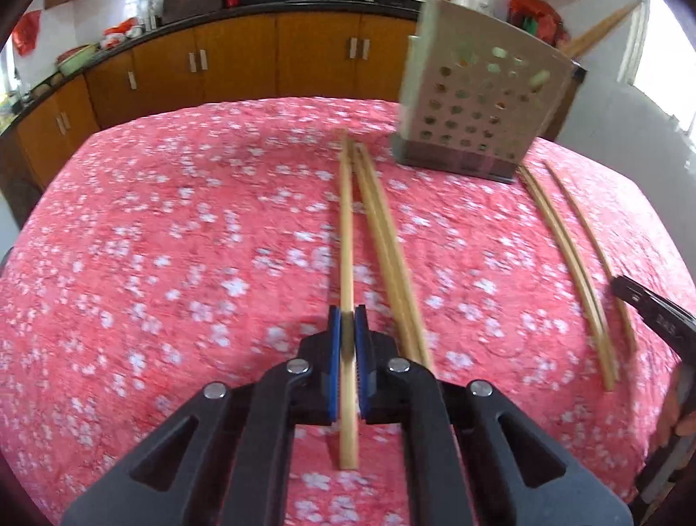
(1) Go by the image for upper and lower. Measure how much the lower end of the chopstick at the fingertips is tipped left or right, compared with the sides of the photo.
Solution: 1 degree right
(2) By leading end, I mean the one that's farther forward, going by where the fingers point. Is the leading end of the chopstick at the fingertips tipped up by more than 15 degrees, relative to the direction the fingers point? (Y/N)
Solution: Y
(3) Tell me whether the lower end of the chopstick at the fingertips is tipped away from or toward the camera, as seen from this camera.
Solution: toward
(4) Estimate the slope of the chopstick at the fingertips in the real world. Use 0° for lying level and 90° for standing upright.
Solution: 1 degree
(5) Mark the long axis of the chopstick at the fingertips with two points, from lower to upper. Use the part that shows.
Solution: <349, 469> and <344, 131>
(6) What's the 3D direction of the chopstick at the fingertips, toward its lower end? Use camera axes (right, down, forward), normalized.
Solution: (0.01, 0.82, -0.57)
